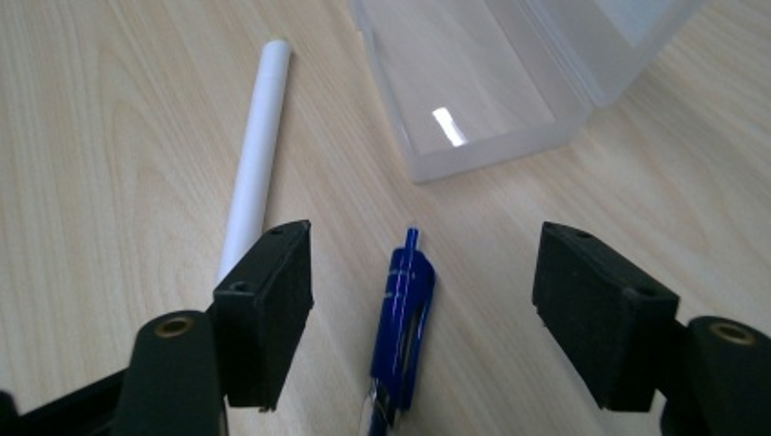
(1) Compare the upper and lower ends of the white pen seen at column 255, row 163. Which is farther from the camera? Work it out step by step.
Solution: Ends: upper column 278, row 38; lower column 234, row 282
Axis, lower to upper (right, down, forward): [0.02, -0.91, 0.41]
Result: upper
